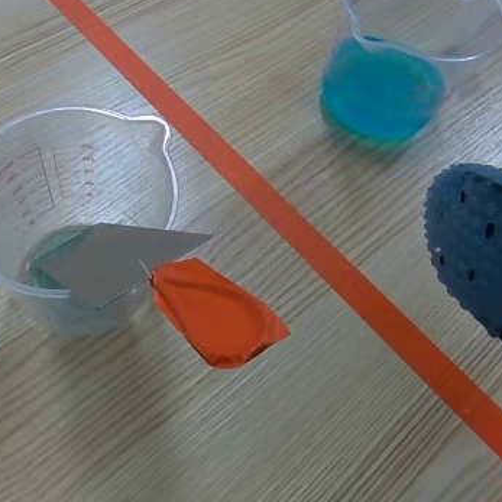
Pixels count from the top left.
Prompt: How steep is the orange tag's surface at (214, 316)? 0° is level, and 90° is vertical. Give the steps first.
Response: Normal (right, down, forward): (-0.30, -0.72, -0.62)
Up: (0.17, -0.44, -0.88)
Result: 35 deg

